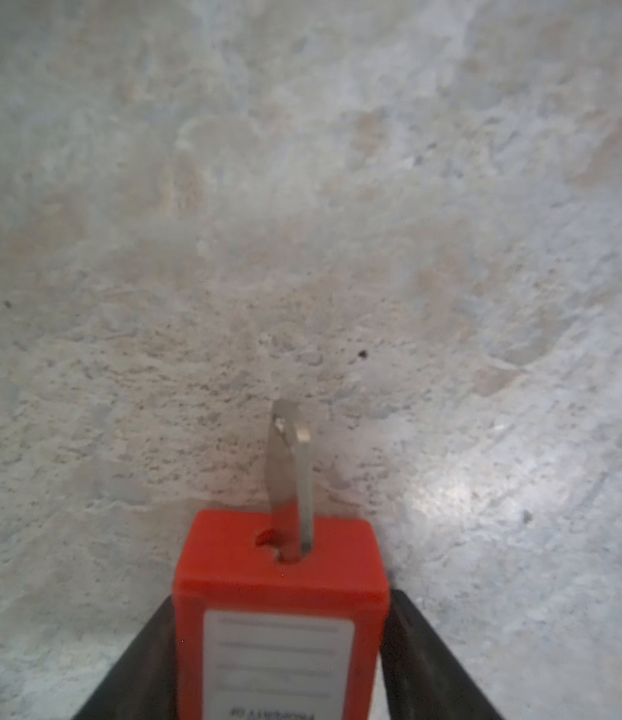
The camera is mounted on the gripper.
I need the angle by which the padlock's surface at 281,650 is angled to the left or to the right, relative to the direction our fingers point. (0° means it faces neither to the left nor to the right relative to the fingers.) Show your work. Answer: Normal (right, down, forward): x=0.08, y=0.17, z=-0.98
Fingers: x=-0.07, y=-0.40, z=0.91
Result: 0 degrees.
